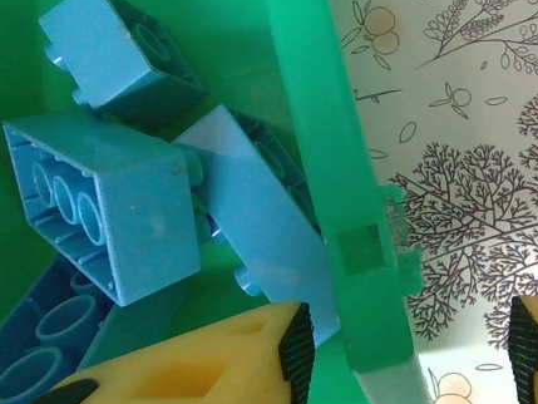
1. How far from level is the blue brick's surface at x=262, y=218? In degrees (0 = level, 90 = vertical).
2 degrees.
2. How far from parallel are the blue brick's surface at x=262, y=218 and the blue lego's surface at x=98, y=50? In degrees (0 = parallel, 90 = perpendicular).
1 degree.
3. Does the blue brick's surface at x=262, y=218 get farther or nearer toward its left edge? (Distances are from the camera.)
Farther.
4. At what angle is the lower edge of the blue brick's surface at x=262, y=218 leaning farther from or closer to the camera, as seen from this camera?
3 degrees farther from the camera.
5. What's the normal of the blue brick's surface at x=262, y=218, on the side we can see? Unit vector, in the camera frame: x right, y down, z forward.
[-0.32, 0.01, -0.95]
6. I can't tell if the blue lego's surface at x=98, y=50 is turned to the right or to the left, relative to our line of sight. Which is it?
To the left.
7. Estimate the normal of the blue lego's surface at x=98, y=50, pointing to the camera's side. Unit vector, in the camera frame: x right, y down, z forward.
[-0.32, 0.00, -0.95]
